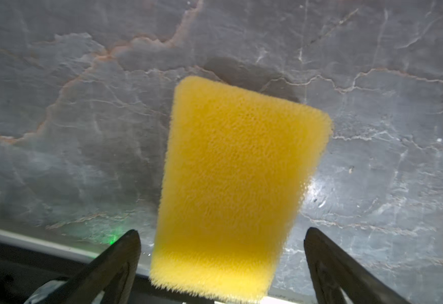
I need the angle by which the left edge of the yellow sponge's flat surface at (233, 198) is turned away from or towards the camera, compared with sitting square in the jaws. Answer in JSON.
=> {"direction": "none", "degrees": 0}
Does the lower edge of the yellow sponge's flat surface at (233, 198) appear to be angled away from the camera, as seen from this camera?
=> Yes
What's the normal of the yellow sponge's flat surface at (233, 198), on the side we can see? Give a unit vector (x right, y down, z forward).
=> x=0.00, y=0.28, z=-0.96
